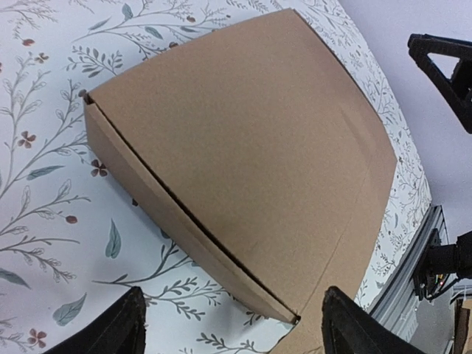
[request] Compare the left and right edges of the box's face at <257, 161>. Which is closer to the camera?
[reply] Left.
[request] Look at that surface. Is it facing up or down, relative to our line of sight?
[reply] Up.
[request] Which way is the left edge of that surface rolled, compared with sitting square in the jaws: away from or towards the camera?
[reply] Towards.
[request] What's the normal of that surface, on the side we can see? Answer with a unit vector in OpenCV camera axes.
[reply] [0.51, -0.25, -0.82]
